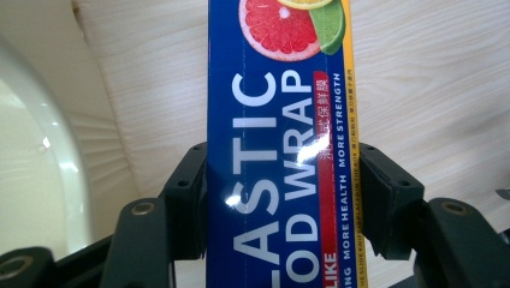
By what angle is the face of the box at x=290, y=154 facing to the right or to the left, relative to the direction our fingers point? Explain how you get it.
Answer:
Normal (right, down, forward): (0.05, -0.14, -0.99)
Fingers: (0.00, -0.30, 0.95)
Result: Right by 3°
